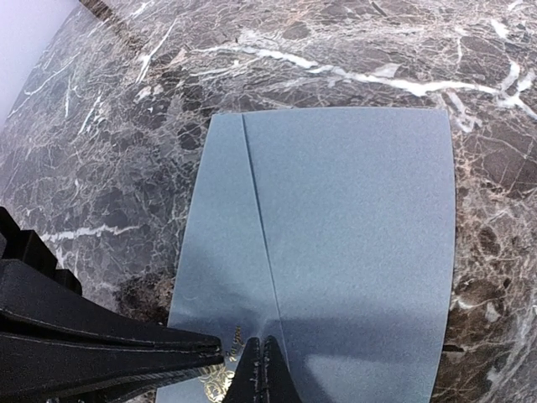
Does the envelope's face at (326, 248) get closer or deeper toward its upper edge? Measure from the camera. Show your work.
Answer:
Normal (right, down, forward): x=-0.37, y=-0.31, z=-0.87
Result: deeper
